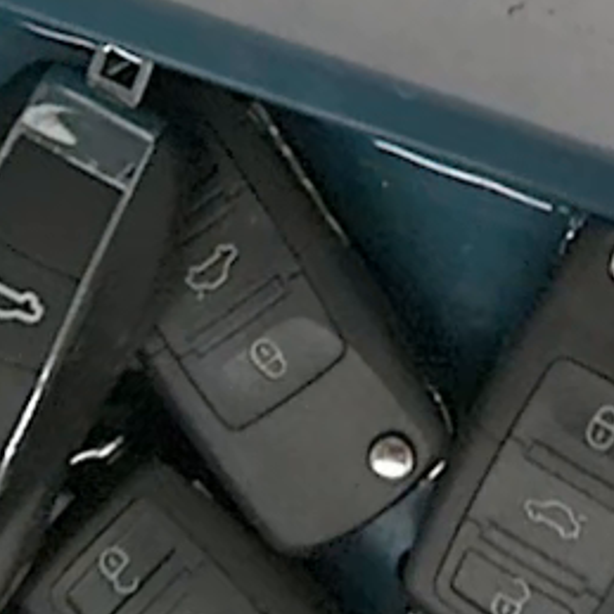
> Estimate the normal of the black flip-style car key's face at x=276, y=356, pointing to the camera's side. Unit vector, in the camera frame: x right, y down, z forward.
[-0.13, 0.21, -0.97]
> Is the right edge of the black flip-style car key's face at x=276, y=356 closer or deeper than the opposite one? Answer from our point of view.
closer
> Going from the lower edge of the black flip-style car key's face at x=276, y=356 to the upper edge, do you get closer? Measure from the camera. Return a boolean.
true
